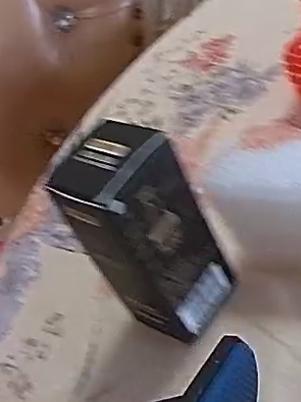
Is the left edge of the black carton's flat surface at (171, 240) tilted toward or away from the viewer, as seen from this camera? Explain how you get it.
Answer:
Normal (right, down, forward): x=0.67, y=0.22, z=-0.71
Result: toward the viewer
